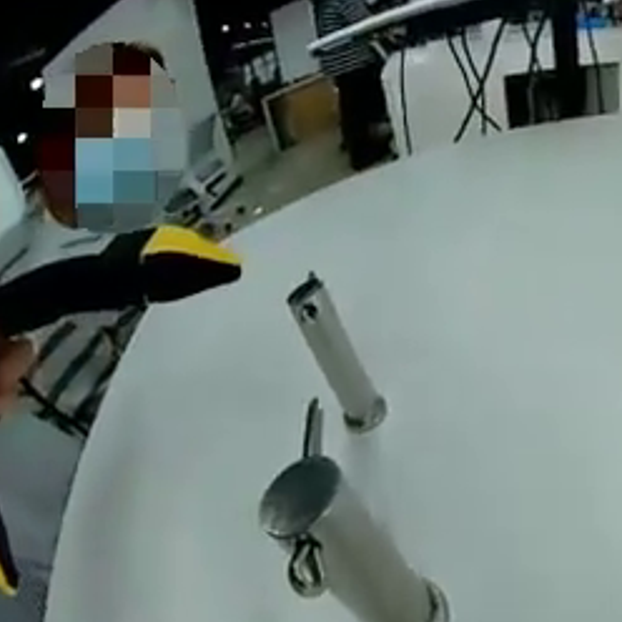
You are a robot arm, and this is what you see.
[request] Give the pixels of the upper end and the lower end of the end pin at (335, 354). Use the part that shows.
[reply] (300, 280) and (373, 427)
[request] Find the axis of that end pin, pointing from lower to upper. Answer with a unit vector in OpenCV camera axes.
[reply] (-0.43, -0.79, -0.44)
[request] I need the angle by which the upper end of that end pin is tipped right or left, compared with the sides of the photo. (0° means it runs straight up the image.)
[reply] 27 degrees left
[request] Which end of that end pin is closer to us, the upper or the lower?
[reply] the upper end
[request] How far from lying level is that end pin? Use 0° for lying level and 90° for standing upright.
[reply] 89 degrees
